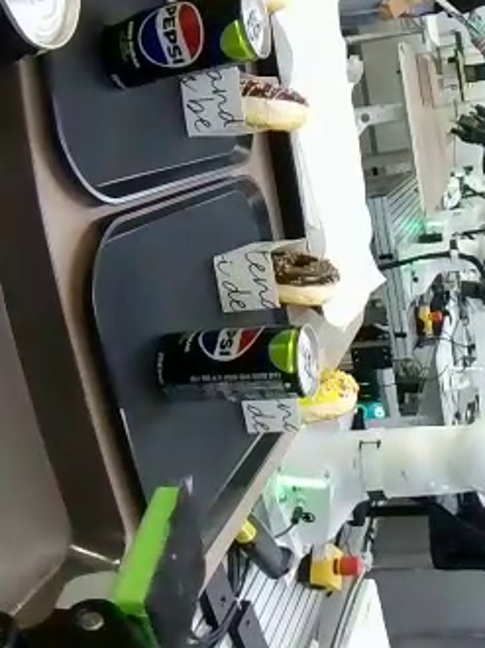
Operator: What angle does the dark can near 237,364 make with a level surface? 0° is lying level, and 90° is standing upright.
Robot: 90 degrees
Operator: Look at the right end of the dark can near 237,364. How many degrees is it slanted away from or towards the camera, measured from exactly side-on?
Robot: towards the camera by 25 degrees
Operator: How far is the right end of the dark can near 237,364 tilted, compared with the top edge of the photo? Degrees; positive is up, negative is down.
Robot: 4
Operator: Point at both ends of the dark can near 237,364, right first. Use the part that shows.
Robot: 319,359 and 155,369
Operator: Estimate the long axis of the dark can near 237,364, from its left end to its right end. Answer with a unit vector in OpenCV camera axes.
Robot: x=0.91, y=-0.08, z=-0.41
